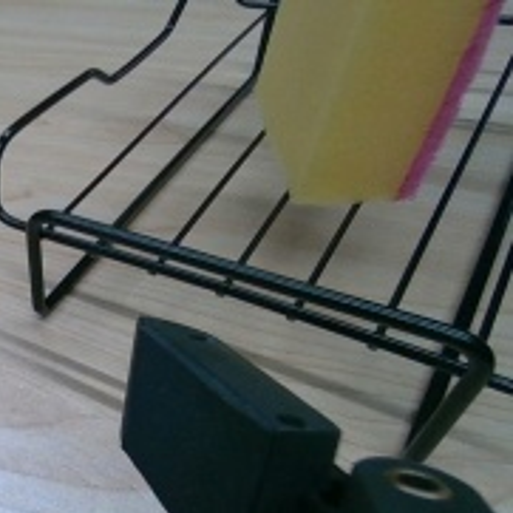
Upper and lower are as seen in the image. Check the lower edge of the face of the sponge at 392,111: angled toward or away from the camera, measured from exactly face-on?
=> Away.
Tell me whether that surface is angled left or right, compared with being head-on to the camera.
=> Right.
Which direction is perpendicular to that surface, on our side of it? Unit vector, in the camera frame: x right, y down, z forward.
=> [0.15, 0.64, -0.76]
